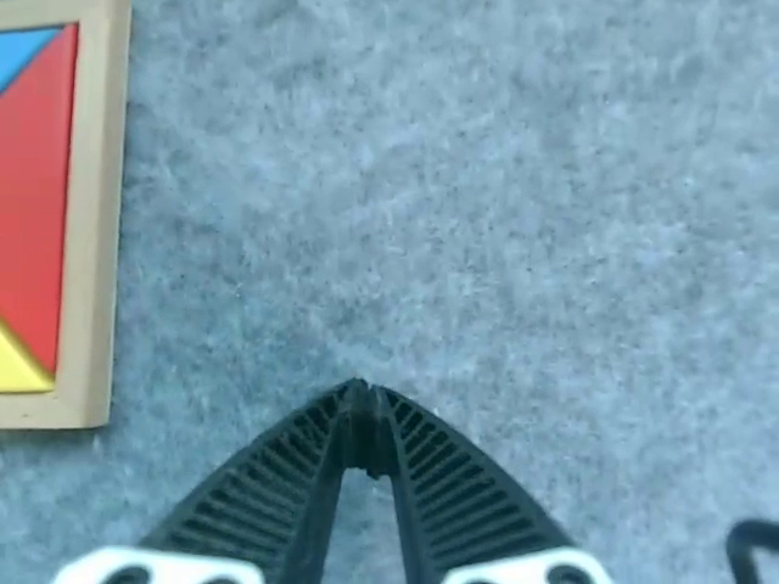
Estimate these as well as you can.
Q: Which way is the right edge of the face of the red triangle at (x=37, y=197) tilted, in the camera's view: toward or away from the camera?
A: toward
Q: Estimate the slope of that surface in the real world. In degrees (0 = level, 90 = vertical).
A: 2°
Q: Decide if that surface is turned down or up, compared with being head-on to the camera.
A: up
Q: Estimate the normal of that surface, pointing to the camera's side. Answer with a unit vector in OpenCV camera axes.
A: [-0.10, -0.14, -0.98]
